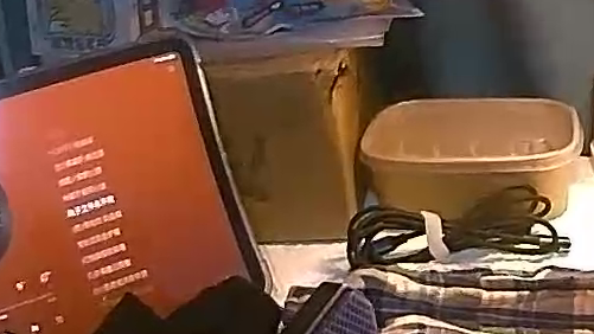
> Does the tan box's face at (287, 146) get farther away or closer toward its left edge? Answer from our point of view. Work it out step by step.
Normal (right, down, forward): [-0.20, 0.44, -0.88]
Result: farther away
